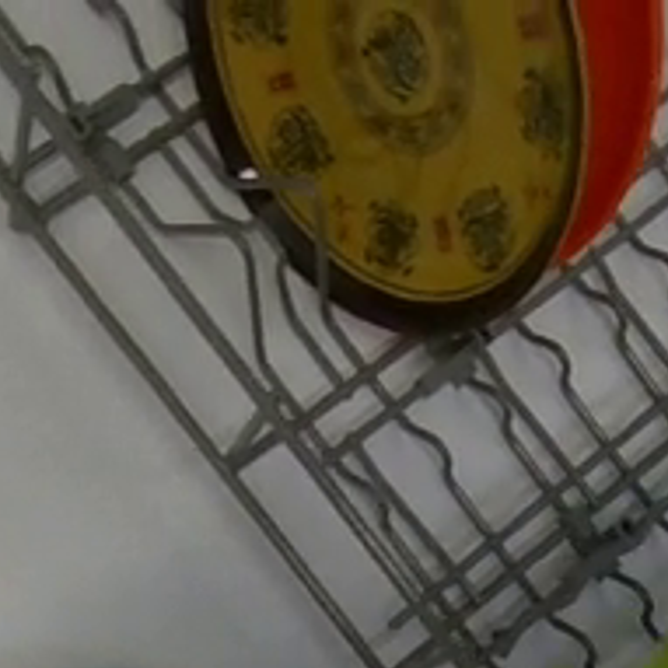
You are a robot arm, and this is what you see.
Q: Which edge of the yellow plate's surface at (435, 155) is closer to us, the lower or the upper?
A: The upper edge
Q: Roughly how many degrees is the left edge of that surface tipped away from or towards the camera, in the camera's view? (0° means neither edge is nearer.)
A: 41 degrees away from the camera
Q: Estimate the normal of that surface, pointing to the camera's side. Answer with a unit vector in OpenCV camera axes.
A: (-0.68, 0.36, -0.64)
